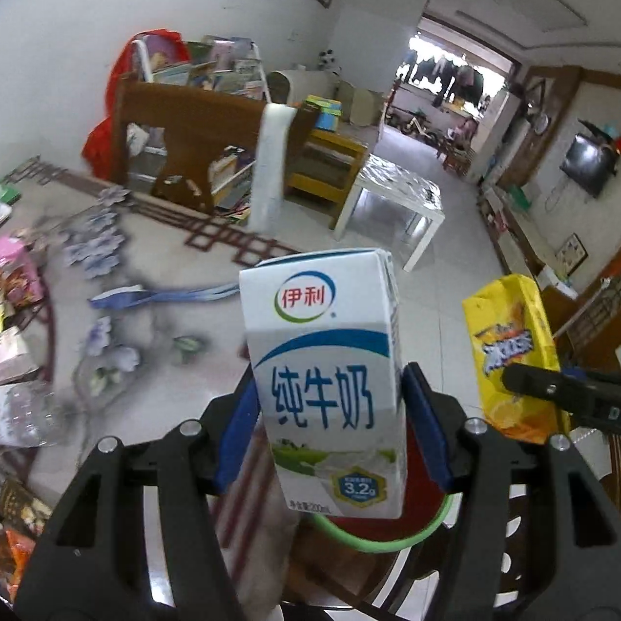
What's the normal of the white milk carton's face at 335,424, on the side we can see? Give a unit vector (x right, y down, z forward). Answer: (-0.30, 0.13, -0.94)
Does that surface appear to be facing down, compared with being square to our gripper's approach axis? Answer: nope
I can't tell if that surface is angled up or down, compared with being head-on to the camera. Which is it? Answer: down
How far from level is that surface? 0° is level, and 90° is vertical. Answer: 57 degrees
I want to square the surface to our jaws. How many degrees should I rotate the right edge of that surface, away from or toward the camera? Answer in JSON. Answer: {"turn": "away", "degrees": 14}
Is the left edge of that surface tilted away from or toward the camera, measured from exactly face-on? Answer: away
